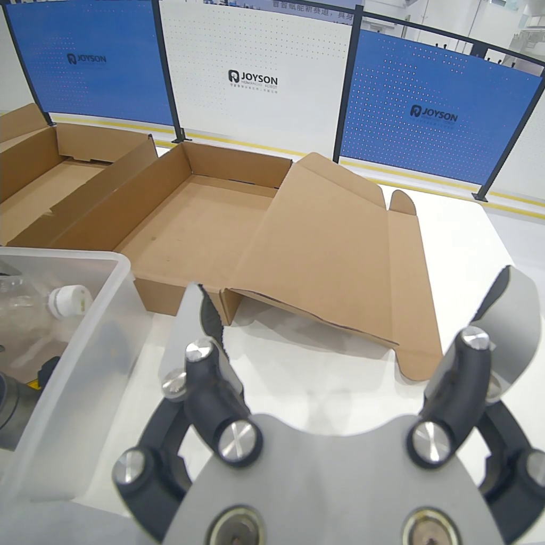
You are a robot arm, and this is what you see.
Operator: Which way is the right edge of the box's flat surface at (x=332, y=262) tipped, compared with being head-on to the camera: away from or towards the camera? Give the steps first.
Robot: Normal (right, down, forward): (0.23, -0.60, -0.76)
Result: Away.
